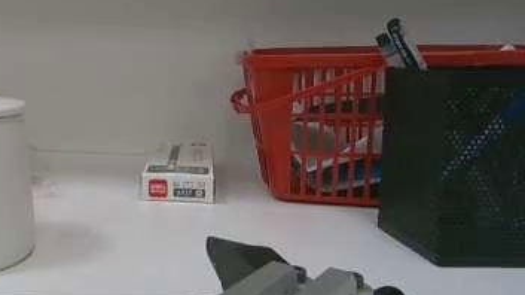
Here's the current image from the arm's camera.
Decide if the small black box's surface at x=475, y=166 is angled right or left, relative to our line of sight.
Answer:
Right.
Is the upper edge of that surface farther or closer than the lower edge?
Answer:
Closer.
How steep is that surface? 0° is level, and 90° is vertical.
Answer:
90°.
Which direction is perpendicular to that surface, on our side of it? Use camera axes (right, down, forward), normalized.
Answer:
x=0.22, y=0.19, z=-0.96
